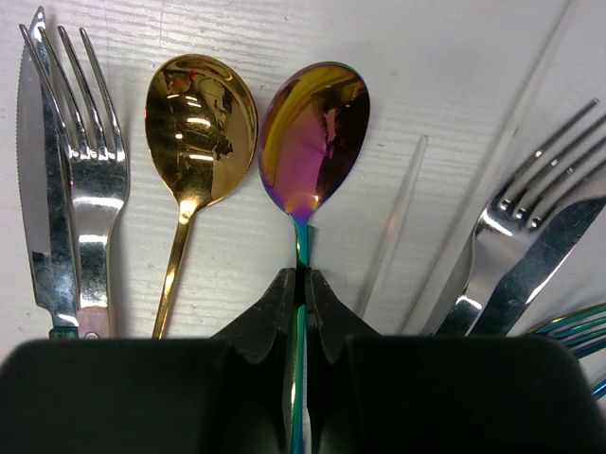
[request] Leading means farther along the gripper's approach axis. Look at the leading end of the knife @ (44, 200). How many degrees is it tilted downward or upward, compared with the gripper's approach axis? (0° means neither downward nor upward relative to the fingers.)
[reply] upward by 51 degrees
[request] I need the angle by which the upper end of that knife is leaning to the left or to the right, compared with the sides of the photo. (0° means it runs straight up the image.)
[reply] to the left by 7 degrees
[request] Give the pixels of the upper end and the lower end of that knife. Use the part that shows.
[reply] (25, 46) and (62, 341)
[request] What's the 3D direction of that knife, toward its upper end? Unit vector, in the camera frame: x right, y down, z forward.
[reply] (0.00, -0.98, -0.18)
